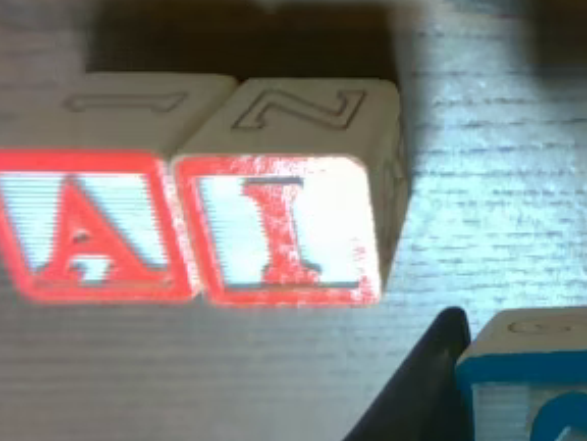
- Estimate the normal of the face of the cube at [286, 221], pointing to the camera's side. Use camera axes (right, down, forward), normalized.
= x=-0.28, y=0.56, z=-0.78
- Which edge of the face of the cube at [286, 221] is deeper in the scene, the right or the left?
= left
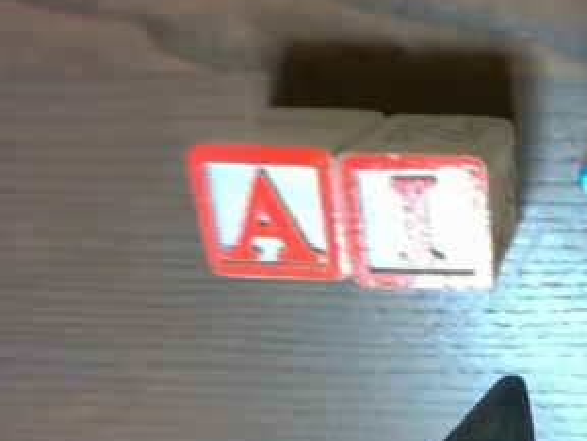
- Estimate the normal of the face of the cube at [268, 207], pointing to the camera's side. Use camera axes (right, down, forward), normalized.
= x=-0.46, y=0.38, z=-0.80
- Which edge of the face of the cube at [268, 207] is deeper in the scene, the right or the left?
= left
